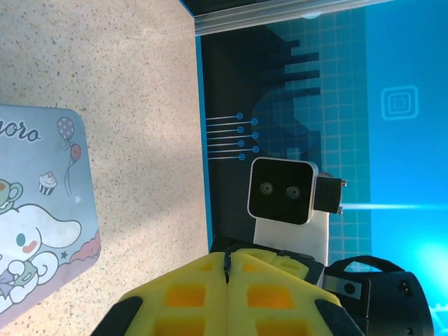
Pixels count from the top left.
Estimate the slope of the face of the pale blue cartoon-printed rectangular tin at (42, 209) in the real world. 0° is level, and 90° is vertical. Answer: 1°
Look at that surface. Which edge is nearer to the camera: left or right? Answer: the left edge
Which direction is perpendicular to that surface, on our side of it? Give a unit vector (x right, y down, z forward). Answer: [0.96, -0.03, -0.27]
